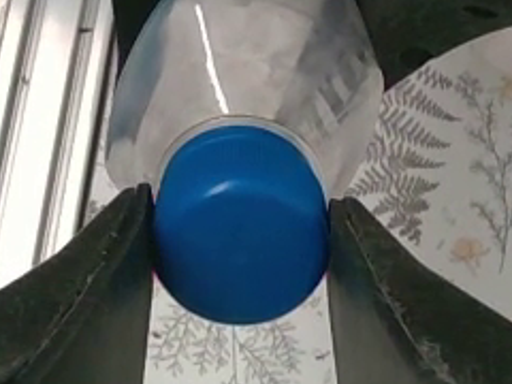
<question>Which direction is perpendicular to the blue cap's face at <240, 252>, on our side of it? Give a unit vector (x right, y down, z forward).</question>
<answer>x=0.01, y=0.46, z=-0.89</answer>
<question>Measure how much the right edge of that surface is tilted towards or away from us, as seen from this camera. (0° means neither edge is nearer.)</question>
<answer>0°</answer>
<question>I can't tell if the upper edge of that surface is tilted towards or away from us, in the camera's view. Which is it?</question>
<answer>towards</answer>
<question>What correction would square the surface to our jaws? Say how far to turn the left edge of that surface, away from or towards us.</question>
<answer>turn it away from us by 1°</answer>
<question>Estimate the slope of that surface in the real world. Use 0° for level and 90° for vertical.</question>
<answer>39°</answer>
